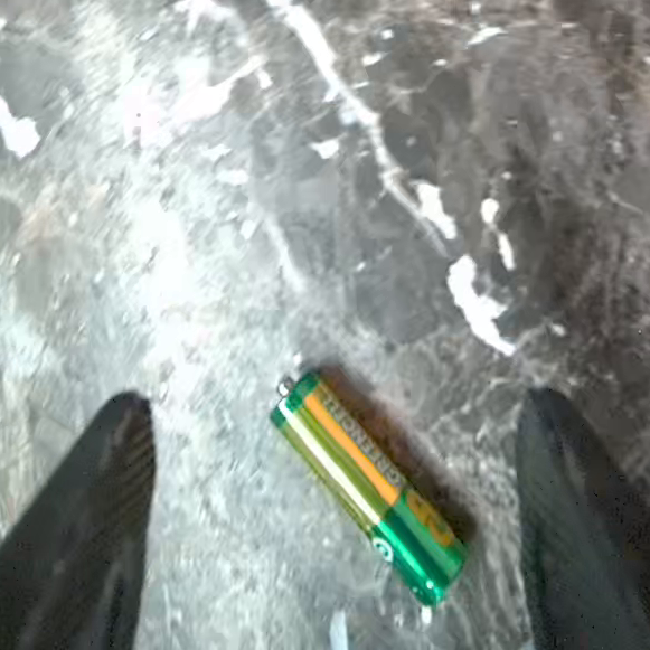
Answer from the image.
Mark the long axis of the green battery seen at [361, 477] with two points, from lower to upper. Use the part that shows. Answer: [450, 587] and [282, 379]
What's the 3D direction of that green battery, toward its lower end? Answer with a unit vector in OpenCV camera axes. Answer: (0.70, 0.71, -0.02)
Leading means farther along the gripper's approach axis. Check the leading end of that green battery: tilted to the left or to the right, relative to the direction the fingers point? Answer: Left
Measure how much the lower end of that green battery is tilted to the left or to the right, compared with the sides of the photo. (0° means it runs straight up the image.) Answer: Right by 39°
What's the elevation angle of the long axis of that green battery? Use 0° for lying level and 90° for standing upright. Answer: 0°
